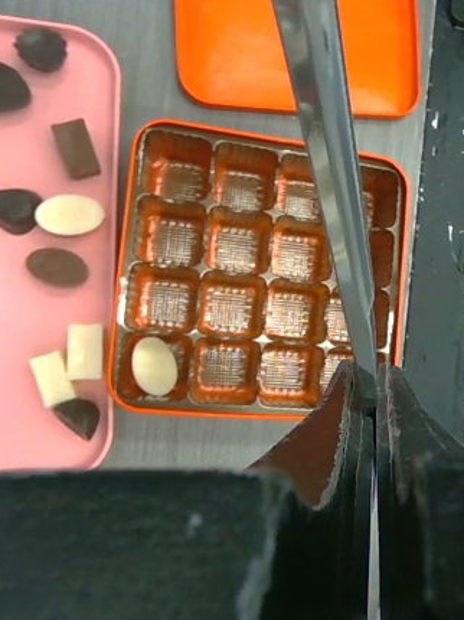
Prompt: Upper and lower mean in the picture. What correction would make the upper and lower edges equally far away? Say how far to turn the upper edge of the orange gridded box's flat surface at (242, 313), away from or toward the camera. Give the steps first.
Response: Normal (right, down, forward): x=0.06, y=-0.05, z=-1.00
Result: Turn it toward the camera by 3 degrees

